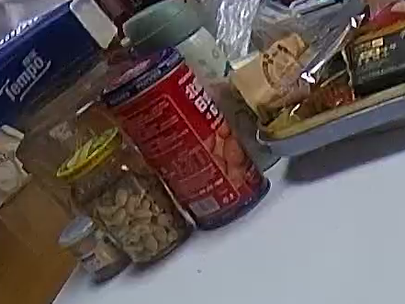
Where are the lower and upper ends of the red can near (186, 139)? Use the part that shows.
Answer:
(234, 218) and (137, 62)
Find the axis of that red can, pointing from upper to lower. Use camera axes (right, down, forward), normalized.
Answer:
x=0.49, y=0.83, z=0.27
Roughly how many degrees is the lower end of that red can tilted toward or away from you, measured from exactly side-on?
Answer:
Away by 14 deg.
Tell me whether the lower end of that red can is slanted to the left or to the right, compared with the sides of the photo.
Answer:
Right.
